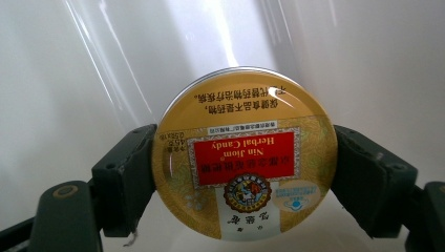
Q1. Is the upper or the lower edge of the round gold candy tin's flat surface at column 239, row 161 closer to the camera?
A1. the upper edge

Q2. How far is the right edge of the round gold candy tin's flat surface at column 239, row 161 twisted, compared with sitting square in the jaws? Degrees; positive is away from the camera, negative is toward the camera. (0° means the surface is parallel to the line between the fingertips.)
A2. 2

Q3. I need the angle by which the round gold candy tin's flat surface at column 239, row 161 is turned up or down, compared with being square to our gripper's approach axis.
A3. 4 degrees up

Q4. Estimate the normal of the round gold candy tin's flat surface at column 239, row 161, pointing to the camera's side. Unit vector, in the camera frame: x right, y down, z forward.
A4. x=0.04, y=0.24, z=-0.97

